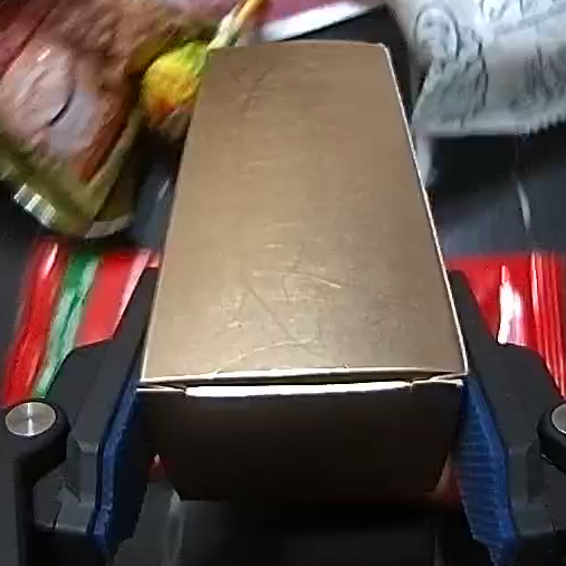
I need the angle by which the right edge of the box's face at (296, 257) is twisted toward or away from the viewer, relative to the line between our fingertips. toward by 2°
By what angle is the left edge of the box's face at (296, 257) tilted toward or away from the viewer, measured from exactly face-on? away by 3°
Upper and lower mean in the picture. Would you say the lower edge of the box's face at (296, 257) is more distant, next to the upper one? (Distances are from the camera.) no
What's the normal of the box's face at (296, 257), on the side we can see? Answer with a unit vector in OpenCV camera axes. x=-0.05, y=-0.66, z=-0.75
